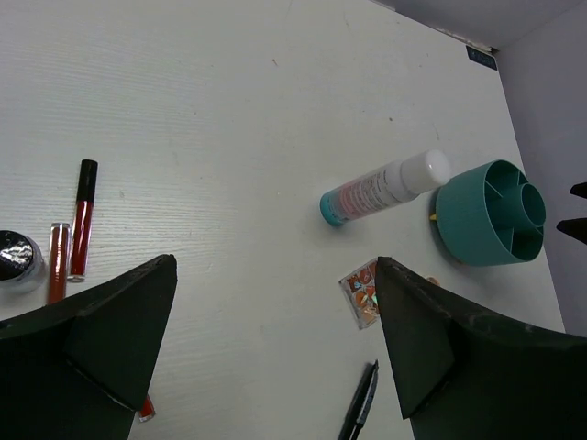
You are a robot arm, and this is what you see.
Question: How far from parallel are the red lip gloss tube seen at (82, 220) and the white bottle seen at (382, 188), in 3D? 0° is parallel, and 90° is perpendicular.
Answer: 87°

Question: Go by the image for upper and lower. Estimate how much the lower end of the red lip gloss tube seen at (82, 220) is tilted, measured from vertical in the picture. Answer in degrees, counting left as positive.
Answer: 7

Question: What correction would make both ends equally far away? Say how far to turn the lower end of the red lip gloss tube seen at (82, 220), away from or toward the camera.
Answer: turn it 11° away from the camera

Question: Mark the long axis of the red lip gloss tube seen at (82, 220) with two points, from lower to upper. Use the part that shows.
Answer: (75, 281) and (89, 160)

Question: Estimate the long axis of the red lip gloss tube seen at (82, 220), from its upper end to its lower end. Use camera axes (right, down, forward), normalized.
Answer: (0.00, 0.98, -0.21)

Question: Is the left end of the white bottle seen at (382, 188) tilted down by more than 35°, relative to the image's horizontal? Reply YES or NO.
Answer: NO

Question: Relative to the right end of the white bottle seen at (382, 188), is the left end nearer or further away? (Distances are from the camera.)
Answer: further away

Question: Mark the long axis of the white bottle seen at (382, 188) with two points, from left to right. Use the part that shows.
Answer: (321, 213) and (448, 162)

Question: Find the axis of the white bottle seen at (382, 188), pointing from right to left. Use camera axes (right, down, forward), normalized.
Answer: (-0.56, 0.23, 0.80)

